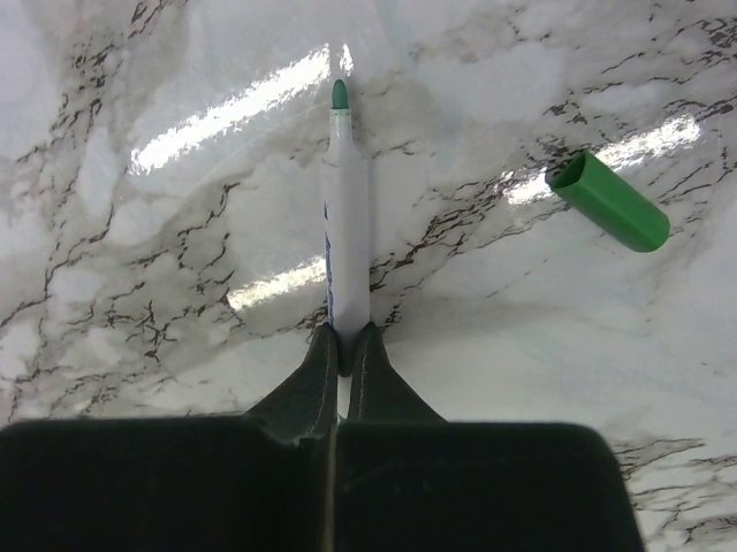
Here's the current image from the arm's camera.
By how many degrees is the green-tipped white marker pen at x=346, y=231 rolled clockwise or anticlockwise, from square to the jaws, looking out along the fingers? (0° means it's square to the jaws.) anticlockwise by 1 degree
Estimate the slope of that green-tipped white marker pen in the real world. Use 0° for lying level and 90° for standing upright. 2 degrees
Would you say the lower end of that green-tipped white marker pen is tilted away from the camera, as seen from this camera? yes
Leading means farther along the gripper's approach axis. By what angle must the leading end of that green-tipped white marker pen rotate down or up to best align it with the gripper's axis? turn it down by 67 degrees
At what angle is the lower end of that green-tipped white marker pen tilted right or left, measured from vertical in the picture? right by 3 degrees
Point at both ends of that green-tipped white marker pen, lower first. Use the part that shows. x=352, y=373 and x=339, y=79
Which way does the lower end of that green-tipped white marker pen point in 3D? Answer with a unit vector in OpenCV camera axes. (0.02, 0.90, 0.44)
